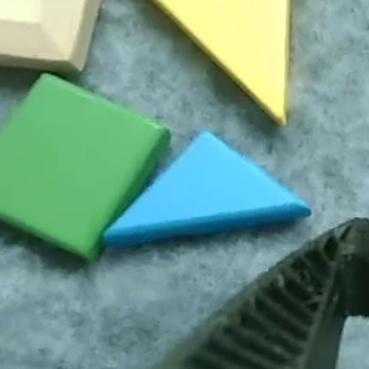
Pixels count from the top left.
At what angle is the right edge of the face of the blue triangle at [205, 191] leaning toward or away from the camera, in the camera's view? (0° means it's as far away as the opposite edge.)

Toward by 12°

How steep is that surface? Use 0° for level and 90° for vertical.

4°

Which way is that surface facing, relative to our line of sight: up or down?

Up

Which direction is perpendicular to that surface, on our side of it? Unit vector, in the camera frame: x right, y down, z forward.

(-0.23, -0.24, -0.94)

